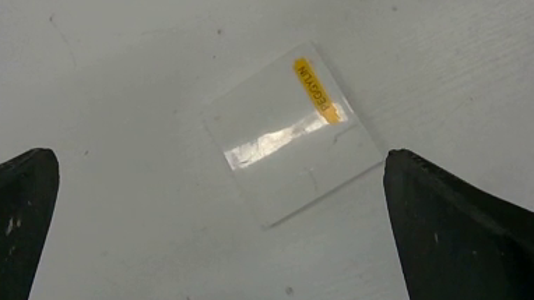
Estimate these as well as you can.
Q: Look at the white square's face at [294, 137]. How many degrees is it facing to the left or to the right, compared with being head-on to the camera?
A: left by 14 degrees
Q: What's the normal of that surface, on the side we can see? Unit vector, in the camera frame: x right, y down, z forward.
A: (-0.29, -0.02, -0.96)
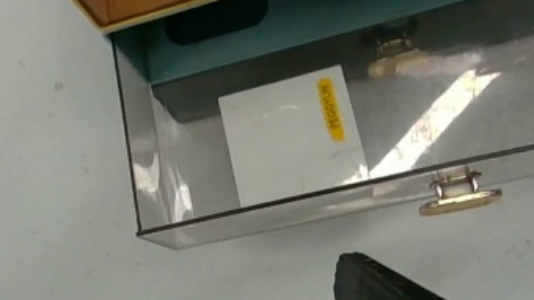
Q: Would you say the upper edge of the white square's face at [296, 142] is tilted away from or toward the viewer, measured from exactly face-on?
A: away
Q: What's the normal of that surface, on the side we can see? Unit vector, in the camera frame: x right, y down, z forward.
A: (-0.12, -0.27, -0.96)
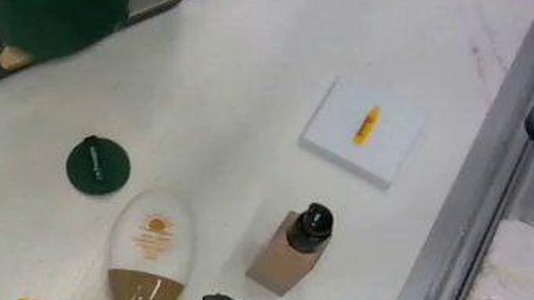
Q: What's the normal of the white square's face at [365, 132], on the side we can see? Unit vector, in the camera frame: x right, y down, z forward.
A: (0.25, -0.52, -0.82)
